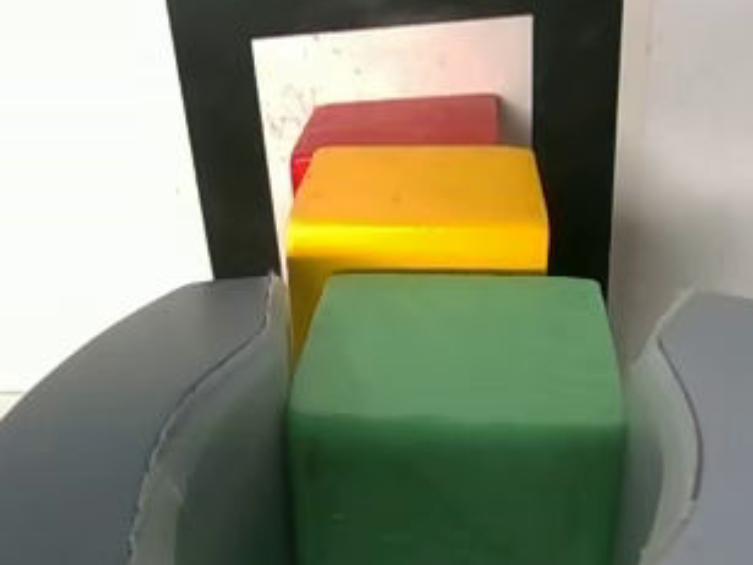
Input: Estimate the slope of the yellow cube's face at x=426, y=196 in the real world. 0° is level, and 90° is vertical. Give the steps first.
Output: Normal (right, down, forward): [0.00, -0.90, -0.43]
Up: [-0.08, 0.43, -0.90]
Result: 90 degrees
